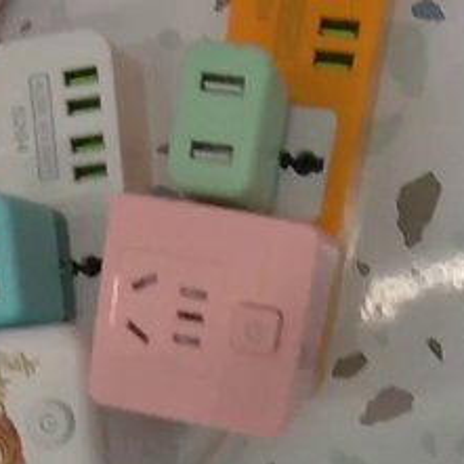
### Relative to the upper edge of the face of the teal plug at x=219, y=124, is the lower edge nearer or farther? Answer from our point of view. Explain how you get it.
Normal (right, down, forward): x=-0.18, y=-0.15, z=-0.97
Result: nearer

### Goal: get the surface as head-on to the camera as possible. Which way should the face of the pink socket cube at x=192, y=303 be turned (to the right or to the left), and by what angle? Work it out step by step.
Normal (right, down, forward): x=-0.20, y=-0.06, z=-0.98
Result: turn it 14° right

